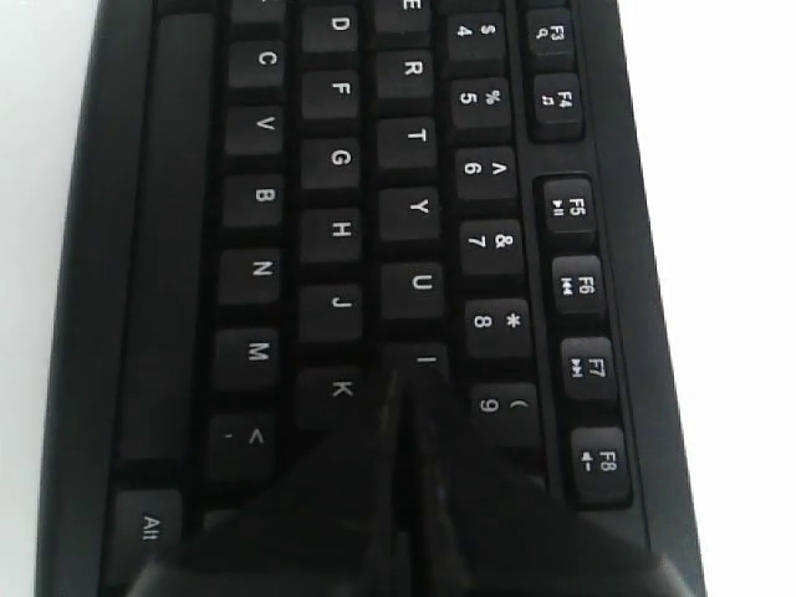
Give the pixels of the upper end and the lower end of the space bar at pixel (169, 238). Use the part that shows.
(189, 11) and (147, 462)
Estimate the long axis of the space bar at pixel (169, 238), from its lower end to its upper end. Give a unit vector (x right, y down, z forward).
(-0.01, -0.97, 0.23)
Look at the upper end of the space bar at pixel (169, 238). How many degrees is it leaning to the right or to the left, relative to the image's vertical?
5° to the right
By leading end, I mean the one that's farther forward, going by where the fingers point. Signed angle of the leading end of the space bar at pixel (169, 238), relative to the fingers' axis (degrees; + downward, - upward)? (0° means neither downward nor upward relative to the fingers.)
-54
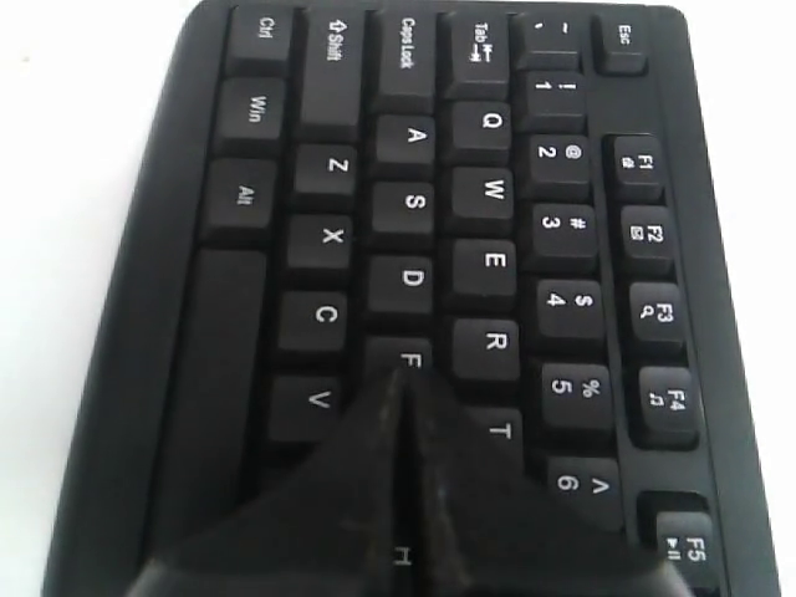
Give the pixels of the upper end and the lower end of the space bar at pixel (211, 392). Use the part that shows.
(237, 248) and (182, 554)
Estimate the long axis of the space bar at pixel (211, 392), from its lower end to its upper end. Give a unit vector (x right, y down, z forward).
(0.07, -0.95, 0.30)
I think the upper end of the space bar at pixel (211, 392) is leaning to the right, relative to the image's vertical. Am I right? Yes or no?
yes
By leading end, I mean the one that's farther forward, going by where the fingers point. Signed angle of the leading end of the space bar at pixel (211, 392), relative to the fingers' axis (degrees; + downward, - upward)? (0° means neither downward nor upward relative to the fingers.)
-50
